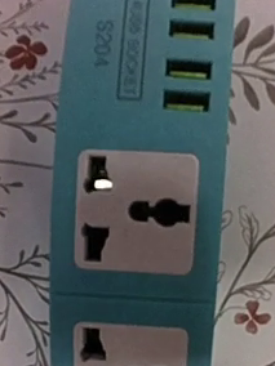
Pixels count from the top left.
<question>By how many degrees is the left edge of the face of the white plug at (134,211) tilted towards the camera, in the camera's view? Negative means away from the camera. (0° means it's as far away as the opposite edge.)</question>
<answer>-5</answer>
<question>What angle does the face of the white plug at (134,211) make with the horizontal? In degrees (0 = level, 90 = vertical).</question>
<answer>0°</answer>
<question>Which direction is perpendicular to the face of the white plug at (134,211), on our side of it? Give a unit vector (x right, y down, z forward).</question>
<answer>[-0.08, -0.03, -1.00]</answer>
